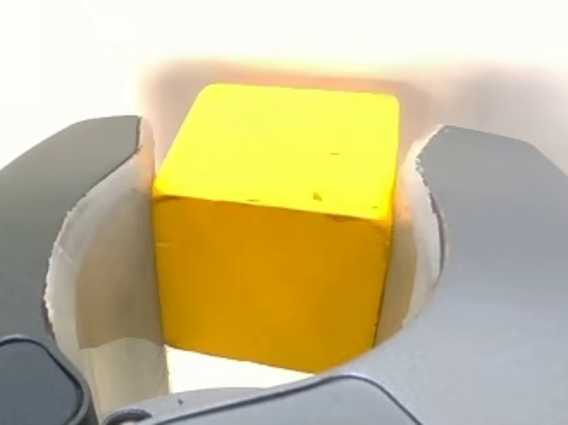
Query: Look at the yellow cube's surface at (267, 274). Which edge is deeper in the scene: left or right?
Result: The left edge.
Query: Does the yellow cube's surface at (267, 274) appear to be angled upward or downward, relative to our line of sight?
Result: Downward.
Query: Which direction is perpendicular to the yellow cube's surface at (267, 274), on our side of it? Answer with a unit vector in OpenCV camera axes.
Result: (-0.10, 0.53, -0.84)
